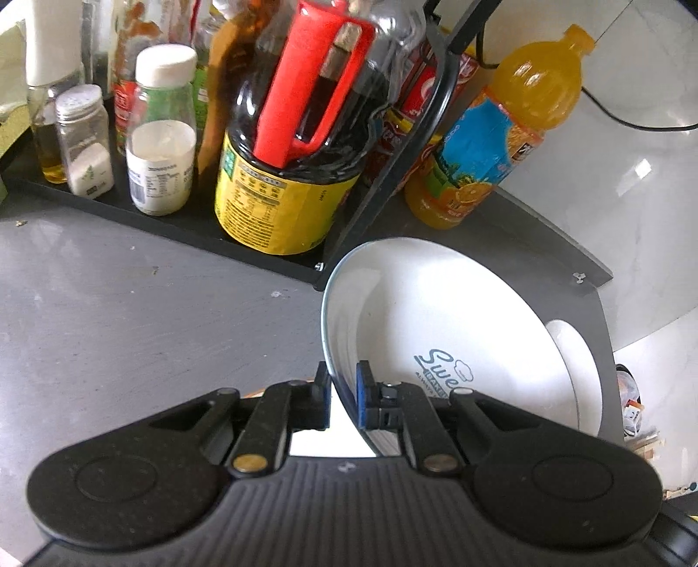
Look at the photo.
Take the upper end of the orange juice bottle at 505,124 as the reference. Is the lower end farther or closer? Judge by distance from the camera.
Farther
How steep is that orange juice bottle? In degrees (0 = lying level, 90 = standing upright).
84°
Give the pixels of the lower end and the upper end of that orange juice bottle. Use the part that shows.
420,220 and 585,32
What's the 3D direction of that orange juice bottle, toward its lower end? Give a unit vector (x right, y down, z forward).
x=-0.44, y=0.52, z=0.73
